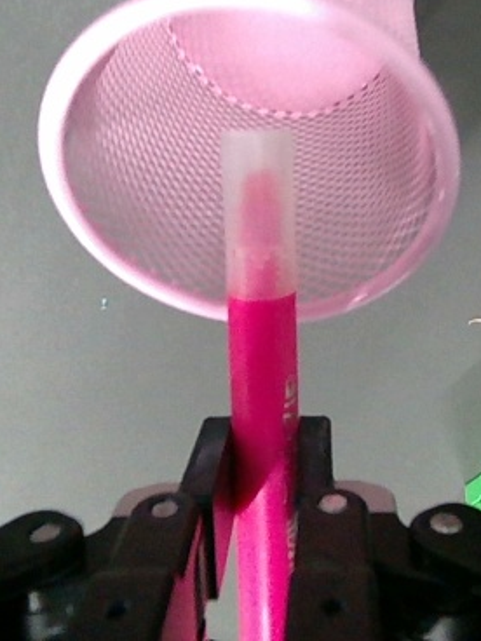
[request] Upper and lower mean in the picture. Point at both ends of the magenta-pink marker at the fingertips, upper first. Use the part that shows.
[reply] column 258, row 131 and column 268, row 640
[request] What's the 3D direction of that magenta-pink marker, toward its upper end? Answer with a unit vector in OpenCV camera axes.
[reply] (-0.03, -0.95, -0.31)
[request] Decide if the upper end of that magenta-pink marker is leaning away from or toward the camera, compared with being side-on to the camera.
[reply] toward the camera
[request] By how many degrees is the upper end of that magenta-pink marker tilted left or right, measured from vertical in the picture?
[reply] 1° left
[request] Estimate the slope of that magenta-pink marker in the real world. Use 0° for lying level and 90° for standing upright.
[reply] 31°
